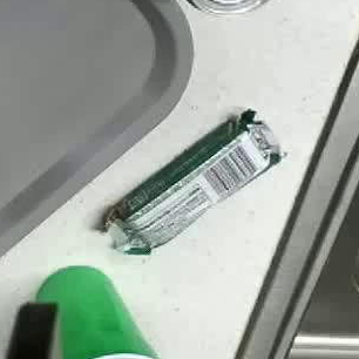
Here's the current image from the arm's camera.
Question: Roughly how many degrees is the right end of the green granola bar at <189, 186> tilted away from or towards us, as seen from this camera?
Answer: 4° towards.

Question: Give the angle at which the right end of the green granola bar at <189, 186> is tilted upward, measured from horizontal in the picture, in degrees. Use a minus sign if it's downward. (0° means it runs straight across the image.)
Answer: 37

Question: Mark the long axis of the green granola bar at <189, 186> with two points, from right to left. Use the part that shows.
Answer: <267, 127> and <112, 245>

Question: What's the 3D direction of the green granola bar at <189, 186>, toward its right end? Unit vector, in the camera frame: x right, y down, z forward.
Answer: x=0.79, y=-0.60, z=-0.08

